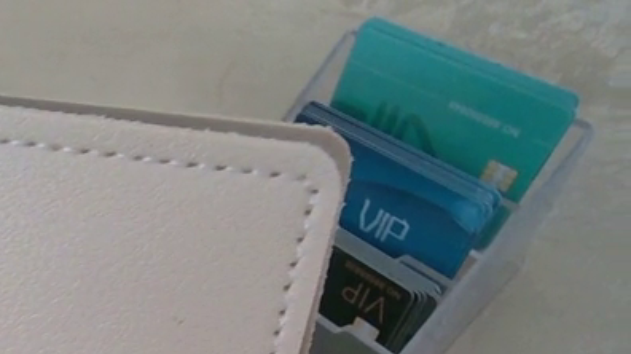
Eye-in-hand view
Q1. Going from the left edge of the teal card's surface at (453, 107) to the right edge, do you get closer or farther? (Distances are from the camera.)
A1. Closer.

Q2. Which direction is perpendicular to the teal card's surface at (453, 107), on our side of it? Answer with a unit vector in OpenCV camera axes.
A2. x=-0.50, y=0.07, z=-0.86

